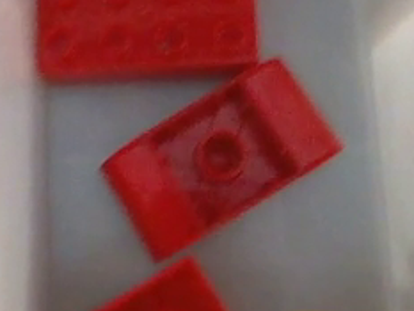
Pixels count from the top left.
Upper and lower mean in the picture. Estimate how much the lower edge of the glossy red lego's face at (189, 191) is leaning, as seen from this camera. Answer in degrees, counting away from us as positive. -1
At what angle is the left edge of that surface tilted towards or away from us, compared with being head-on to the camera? 3° towards us
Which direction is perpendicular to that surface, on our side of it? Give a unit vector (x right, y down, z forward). x=0.08, y=-0.07, z=-0.99
